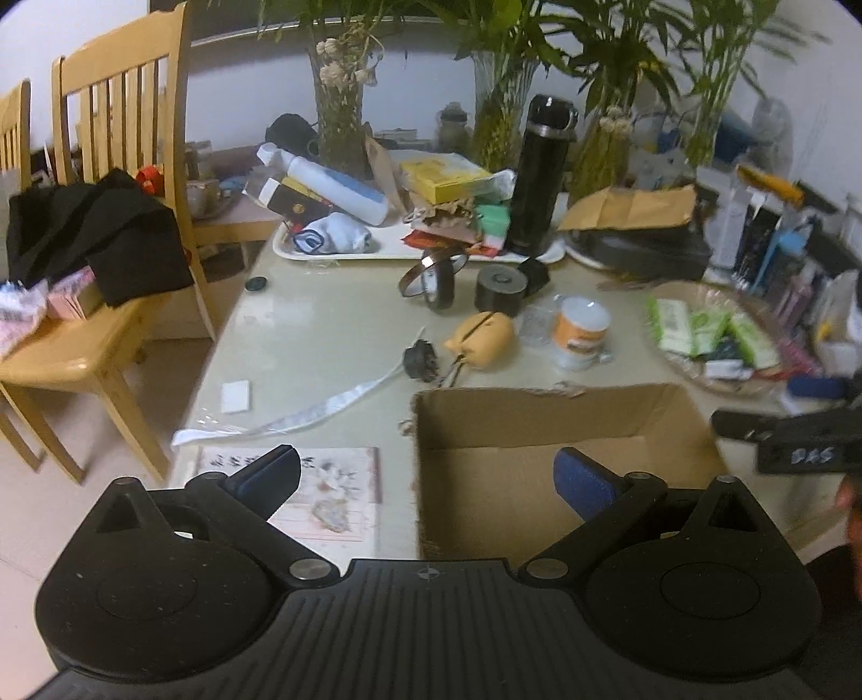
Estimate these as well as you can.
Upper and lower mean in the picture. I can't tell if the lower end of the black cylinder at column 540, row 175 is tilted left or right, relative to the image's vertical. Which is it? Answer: left
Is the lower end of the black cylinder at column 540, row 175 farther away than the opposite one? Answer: yep
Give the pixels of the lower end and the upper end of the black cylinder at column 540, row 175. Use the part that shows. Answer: column 520, row 254 and column 557, row 97
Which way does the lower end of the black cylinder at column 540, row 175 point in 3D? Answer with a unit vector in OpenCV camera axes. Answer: (-0.09, 0.70, 0.71)
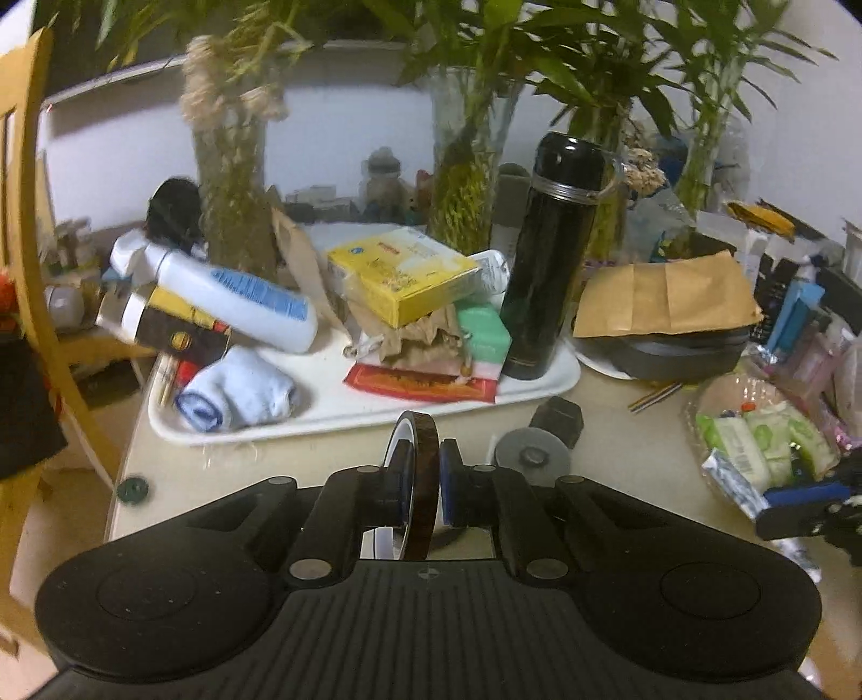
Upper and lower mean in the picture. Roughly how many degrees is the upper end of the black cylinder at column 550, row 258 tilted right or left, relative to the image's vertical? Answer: 12 deg right
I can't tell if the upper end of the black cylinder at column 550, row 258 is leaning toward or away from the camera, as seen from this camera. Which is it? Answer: toward
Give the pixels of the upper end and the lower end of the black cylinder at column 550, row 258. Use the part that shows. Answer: column 573, row 136 and column 520, row 379
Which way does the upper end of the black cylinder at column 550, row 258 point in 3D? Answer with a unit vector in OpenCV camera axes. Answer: (0.07, -0.81, -0.59)
